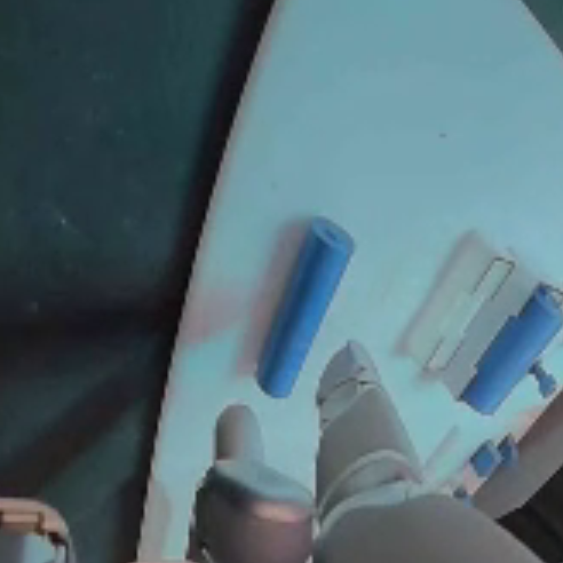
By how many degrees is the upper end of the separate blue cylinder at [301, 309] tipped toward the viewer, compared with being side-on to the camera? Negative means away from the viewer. 31
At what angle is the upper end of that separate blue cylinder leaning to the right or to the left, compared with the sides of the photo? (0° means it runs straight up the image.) Right by 22 deg
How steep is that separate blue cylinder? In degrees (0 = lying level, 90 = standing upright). 0 deg
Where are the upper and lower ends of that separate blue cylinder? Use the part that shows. [337, 225] and [268, 393]
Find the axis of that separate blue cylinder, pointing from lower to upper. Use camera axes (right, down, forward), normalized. [0.36, -0.80, -0.47]
